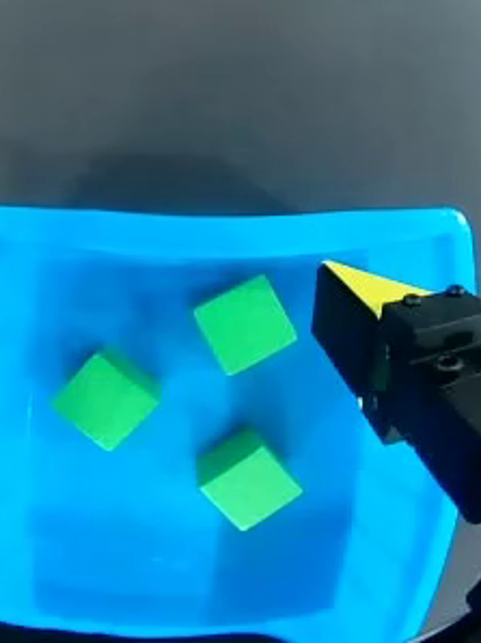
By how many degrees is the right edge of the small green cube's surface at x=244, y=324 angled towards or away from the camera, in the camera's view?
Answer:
12 degrees away from the camera
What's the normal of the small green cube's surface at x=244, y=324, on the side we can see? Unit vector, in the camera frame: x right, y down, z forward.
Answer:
x=0.19, y=0.05, z=-0.98
